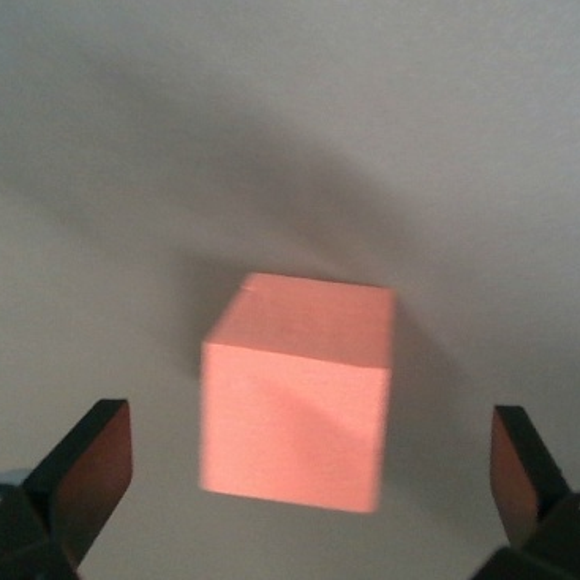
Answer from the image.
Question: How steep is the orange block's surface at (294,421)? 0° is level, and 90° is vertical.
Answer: 3 deg

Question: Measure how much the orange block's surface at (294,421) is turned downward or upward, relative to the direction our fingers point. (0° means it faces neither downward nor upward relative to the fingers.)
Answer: 8 deg downward

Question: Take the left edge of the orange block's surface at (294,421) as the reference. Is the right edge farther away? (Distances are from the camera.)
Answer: No

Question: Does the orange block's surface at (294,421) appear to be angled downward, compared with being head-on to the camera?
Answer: Yes

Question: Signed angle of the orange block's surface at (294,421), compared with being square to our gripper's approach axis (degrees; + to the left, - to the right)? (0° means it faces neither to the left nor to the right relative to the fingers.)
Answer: 5

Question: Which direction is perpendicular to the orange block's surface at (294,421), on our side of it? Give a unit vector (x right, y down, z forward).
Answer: [-0.18, 0.35, -0.92]

